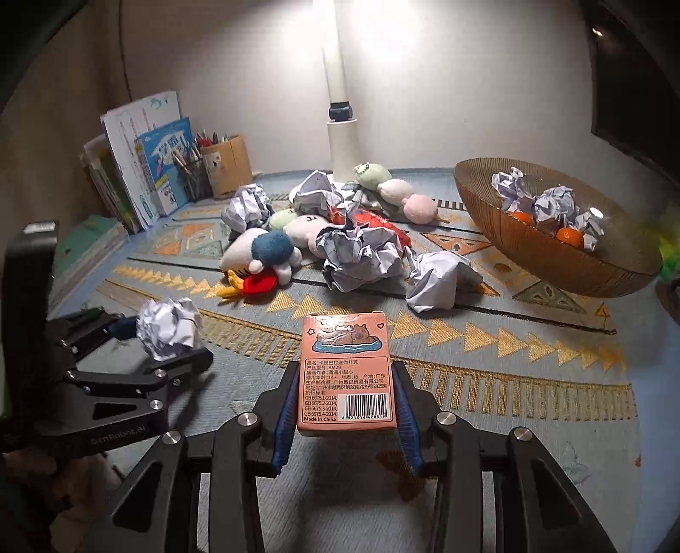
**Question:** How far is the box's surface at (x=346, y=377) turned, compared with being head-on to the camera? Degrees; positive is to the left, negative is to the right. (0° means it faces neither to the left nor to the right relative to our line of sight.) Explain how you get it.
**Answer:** Normal (right, down, forward): (-0.05, -0.67, -0.74)
Result: 1

